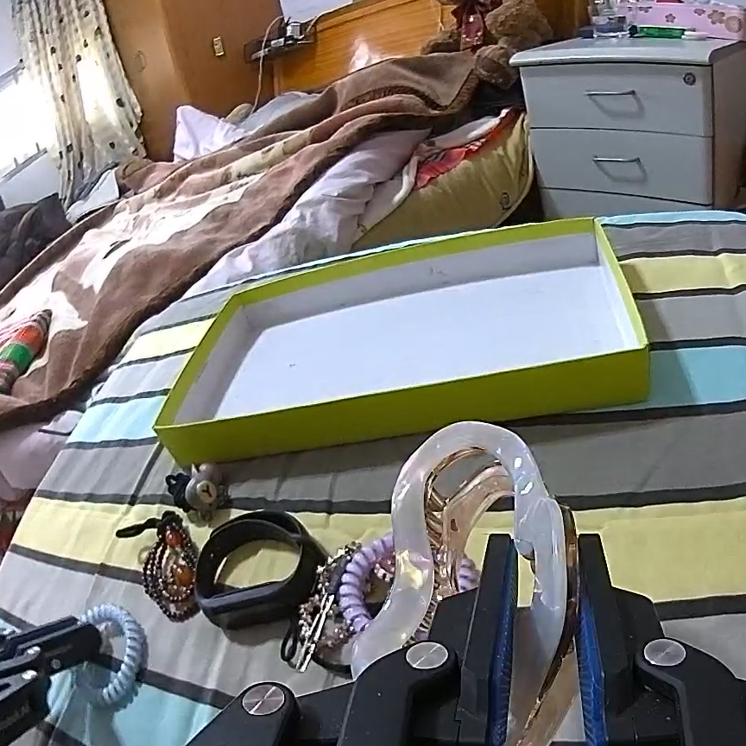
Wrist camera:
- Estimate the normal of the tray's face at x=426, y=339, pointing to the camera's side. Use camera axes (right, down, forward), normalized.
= [-0.33, -0.75, -0.58]
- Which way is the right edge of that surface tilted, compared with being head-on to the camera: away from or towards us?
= towards
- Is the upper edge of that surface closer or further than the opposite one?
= further
